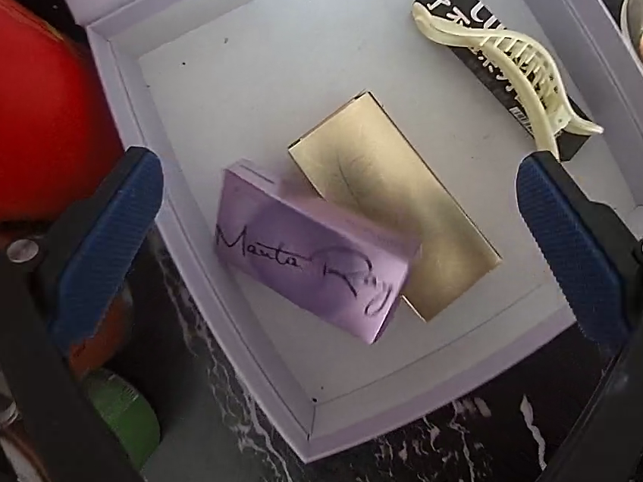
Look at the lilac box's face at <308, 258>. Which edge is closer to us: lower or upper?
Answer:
upper
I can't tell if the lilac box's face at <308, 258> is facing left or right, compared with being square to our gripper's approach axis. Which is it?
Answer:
left
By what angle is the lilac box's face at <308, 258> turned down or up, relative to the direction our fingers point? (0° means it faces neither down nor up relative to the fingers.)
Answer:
up by 19 degrees
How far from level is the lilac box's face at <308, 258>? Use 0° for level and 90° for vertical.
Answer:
29 degrees
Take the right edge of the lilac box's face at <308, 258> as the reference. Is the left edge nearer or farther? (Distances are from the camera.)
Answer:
farther
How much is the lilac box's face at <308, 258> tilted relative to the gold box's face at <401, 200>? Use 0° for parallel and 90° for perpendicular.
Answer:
30 degrees
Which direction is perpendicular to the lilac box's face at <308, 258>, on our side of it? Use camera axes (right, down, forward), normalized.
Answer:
(-0.42, 0.37, -0.83)
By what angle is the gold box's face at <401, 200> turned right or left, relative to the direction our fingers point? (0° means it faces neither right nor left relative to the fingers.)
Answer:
right by 1 degree
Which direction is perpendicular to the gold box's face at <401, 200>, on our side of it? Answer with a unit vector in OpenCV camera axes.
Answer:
(0.00, 0.12, -0.99)
